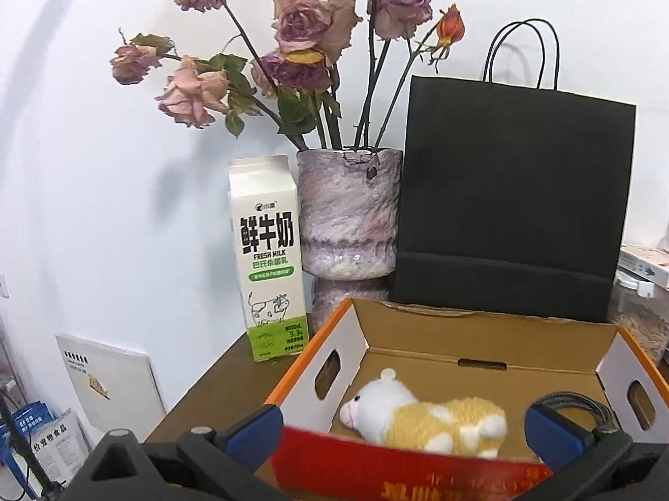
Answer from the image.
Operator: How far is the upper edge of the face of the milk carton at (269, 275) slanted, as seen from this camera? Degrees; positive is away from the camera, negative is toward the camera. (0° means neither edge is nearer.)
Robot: -17
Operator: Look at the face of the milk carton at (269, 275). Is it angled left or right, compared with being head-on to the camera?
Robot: Right.
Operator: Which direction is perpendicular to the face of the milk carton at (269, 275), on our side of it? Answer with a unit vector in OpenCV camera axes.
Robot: (0.31, 0.23, -0.92)
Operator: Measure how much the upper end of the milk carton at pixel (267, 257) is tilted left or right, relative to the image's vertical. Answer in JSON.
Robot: {"direction": "left", "degrees": 7}
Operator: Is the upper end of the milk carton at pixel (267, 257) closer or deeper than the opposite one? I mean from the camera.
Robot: Closer.
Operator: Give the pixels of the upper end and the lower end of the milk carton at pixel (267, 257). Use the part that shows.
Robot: (259, 157) and (282, 356)
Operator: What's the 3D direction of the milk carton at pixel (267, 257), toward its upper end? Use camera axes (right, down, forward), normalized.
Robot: (-0.07, -0.97, -0.24)
